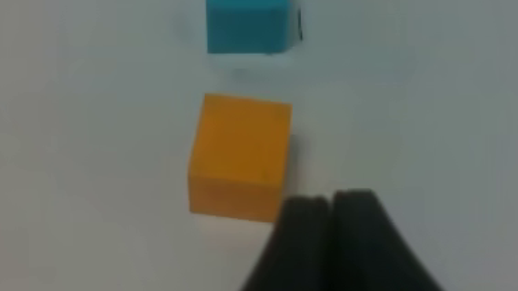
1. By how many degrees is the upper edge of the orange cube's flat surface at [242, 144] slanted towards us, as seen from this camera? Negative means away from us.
-28
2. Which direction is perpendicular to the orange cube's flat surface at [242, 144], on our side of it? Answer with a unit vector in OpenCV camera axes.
x=-0.01, y=-0.47, z=-0.88
